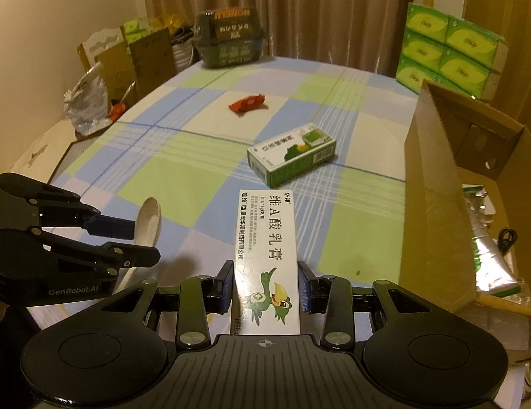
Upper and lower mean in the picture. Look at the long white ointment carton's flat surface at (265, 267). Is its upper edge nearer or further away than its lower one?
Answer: Further away.
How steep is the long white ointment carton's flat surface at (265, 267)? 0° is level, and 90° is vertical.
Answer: 7 deg.
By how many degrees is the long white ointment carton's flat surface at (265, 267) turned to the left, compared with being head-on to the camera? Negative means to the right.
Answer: 0
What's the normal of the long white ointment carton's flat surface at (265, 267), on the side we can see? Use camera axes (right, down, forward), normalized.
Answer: (0.00, -0.55, -0.83)
